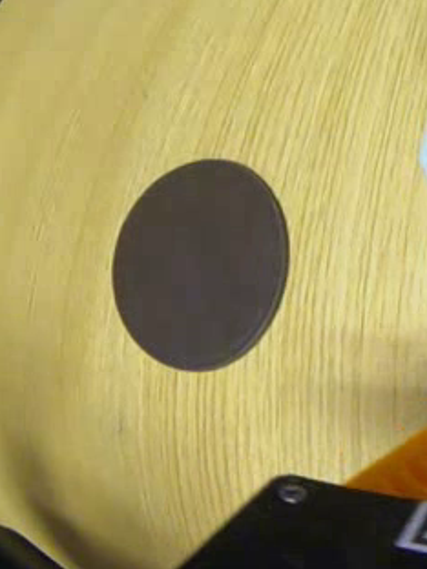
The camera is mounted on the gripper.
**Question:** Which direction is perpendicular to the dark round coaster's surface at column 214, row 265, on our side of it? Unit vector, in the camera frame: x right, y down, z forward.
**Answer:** (-0.60, -0.18, -0.78)

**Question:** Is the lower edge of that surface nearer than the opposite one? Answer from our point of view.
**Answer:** yes

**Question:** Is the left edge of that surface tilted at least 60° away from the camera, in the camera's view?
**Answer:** no

